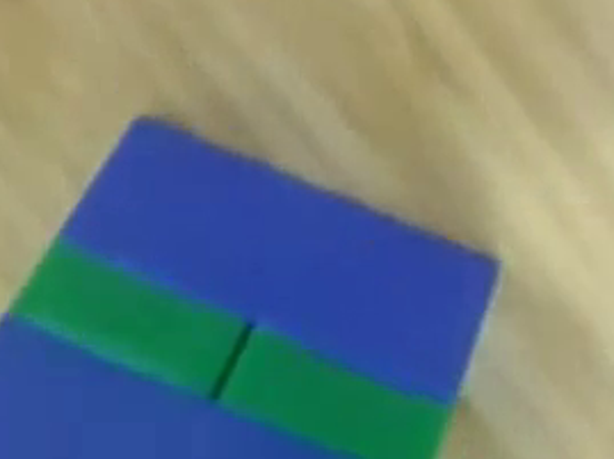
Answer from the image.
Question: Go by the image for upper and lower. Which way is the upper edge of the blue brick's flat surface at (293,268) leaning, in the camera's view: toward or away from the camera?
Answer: Away from the camera.

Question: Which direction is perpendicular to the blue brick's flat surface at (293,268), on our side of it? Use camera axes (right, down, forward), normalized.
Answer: x=0.26, y=-0.73, z=-0.63

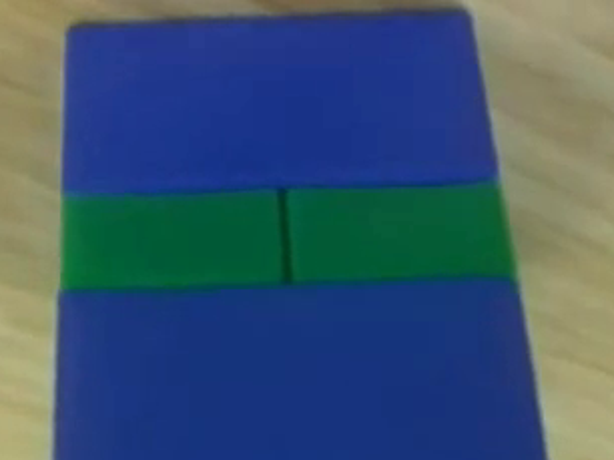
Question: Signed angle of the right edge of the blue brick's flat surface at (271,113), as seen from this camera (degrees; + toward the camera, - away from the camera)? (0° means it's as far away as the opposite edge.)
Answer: 0

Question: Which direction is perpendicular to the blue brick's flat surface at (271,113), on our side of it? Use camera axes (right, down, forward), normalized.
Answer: x=0.02, y=-0.70, z=-0.71

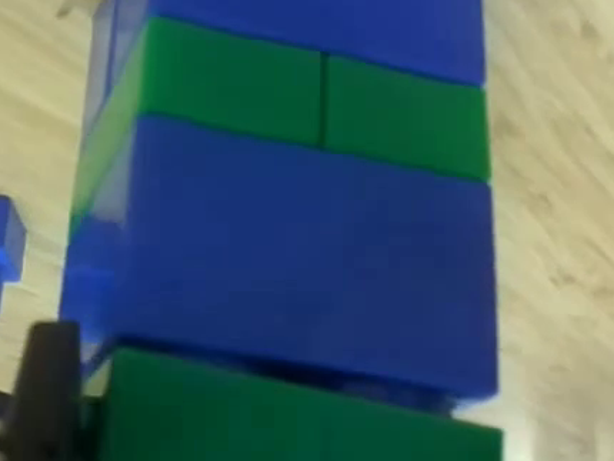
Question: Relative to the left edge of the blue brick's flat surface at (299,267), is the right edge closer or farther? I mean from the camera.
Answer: Farther.

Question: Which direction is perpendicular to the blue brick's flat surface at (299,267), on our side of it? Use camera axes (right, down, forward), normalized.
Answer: x=0.35, y=-0.37, z=-0.86

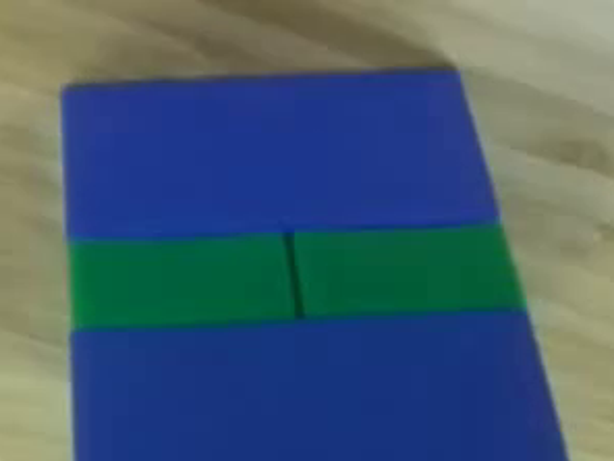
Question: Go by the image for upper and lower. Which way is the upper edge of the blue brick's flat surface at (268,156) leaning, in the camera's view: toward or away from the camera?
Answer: Away from the camera.

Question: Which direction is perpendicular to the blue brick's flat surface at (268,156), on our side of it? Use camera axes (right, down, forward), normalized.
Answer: x=0.03, y=-0.80, z=-0.60

